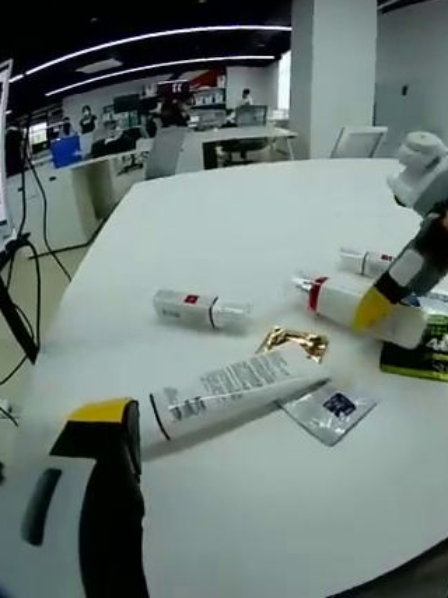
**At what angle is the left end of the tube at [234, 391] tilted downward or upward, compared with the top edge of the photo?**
downward by 22 degrees

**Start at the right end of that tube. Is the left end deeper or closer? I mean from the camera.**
closer

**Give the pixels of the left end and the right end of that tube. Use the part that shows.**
[149, 422] and [318, 355]

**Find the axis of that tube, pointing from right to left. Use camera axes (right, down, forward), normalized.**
(-0.92, 0.25, -0.31)

